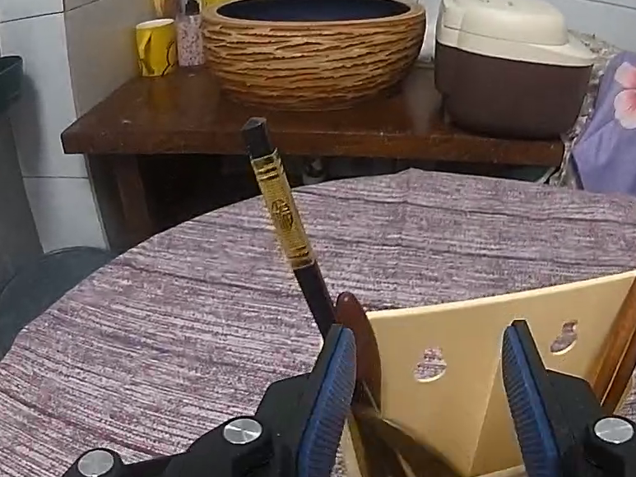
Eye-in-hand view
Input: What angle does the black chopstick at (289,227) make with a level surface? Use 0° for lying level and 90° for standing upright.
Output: 70 degrees
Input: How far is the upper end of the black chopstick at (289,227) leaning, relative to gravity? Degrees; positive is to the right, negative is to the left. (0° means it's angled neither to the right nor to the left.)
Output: -16
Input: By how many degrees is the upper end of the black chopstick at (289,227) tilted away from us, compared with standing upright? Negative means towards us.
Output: 13
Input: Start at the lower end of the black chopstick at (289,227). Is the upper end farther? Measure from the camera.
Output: no
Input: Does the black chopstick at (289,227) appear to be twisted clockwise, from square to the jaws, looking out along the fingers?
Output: no
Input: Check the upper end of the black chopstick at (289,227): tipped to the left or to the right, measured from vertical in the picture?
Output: left
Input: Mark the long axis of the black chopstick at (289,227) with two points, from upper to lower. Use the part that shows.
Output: (251,118) and (332,333)
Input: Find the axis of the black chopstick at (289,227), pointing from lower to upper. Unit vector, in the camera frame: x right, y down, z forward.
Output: (-0.32, -0.87, -0.38)
